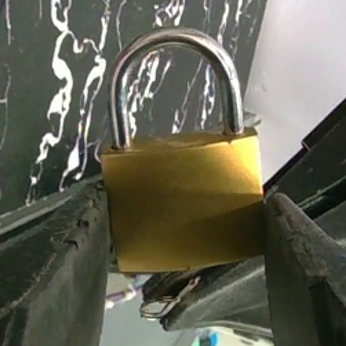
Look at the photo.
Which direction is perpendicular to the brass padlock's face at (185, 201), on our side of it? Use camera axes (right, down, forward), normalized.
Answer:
(-0.03, 0.36, -0.93)
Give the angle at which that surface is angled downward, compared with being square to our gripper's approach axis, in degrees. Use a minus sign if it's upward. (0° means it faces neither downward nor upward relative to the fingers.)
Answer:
-33
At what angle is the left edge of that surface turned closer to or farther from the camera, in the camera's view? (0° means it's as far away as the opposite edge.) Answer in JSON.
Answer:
{"direction": "none", "degrees": 0}
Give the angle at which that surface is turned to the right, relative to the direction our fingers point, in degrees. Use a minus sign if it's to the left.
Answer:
1
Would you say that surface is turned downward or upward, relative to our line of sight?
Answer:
down
